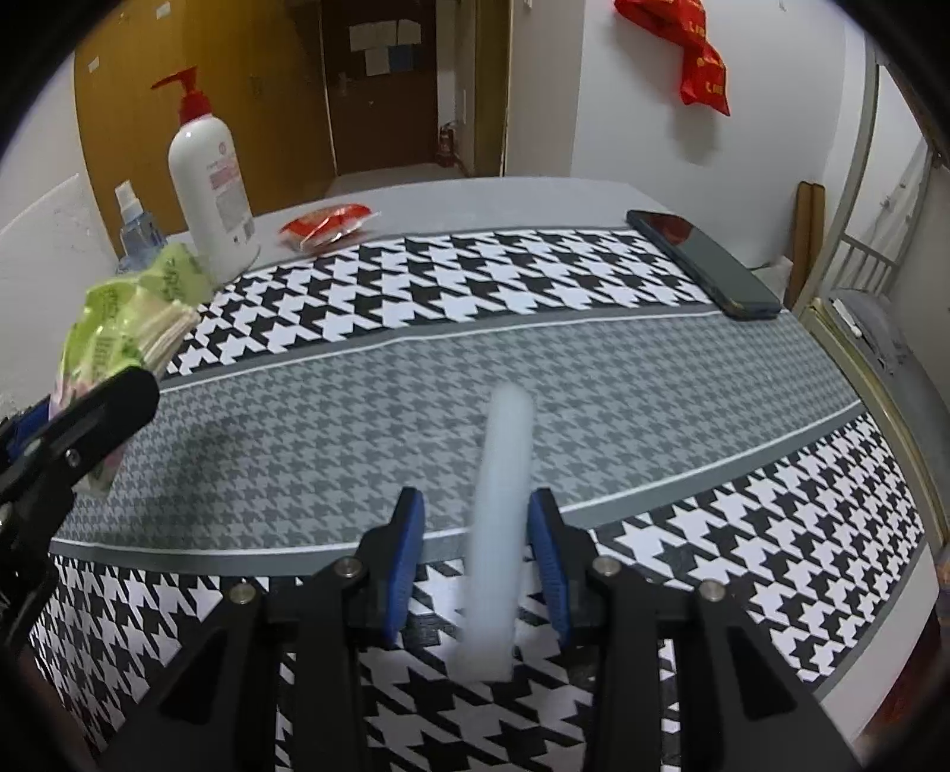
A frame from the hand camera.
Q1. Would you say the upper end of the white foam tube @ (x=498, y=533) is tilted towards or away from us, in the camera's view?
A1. away from us

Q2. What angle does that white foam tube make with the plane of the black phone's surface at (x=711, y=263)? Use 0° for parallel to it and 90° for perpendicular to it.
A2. 2°

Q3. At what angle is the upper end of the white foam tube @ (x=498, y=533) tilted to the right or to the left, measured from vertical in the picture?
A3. 5° to the right

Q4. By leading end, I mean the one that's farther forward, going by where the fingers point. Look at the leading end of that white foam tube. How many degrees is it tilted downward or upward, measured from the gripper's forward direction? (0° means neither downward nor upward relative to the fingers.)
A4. 39° upward

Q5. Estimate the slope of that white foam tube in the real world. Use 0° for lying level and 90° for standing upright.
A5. 3°

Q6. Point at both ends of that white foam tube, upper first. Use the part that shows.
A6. (x=509, y=382) and (x=482, y=681)

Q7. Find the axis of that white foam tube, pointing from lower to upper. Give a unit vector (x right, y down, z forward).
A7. x=0.11, y=-0.77, z=0.63

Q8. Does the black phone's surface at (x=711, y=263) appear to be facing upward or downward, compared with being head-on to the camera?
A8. upward

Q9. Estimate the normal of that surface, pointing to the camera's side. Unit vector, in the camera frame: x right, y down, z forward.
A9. x=-0.01, y=-0.66, z=-0.75

